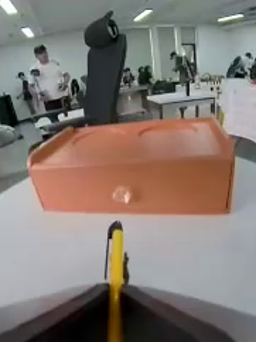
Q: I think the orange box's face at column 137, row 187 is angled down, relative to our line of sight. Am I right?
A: yes
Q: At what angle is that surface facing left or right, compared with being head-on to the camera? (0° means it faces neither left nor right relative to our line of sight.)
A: 11° left
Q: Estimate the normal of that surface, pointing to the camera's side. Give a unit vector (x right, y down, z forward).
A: [-0.21, 0.45, -0.87]
